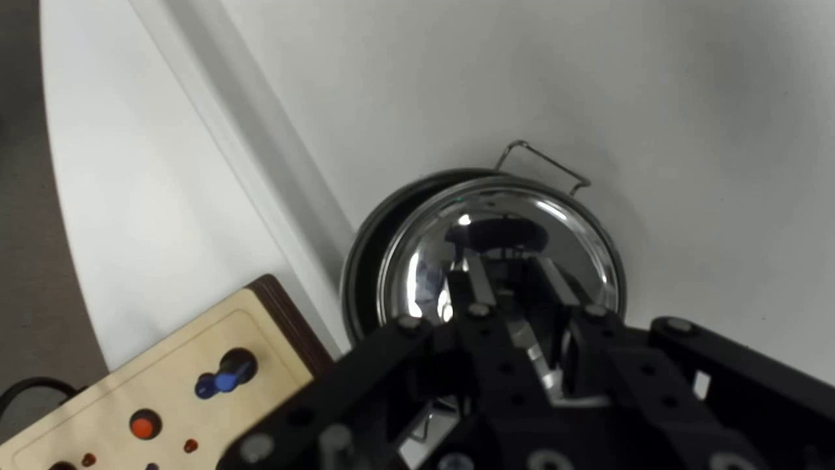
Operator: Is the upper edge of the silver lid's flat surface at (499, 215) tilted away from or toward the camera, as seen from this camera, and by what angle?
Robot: 4 deg toward the camera
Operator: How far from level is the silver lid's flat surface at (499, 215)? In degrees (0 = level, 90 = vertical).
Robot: 4 deg
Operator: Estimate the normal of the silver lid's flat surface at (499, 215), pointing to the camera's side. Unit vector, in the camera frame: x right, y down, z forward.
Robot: (-0.04, 0.11, -0.99)
